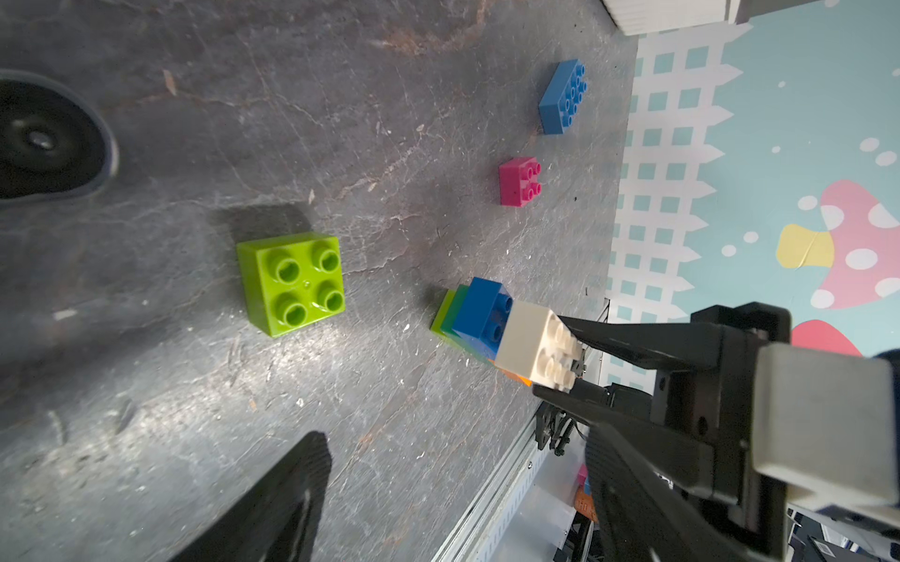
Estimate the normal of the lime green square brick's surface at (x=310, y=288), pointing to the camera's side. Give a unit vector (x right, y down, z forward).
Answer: (0.77, 0.18, -0.61)
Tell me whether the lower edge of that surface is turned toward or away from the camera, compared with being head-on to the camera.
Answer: Away
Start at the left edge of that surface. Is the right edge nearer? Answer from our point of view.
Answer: No
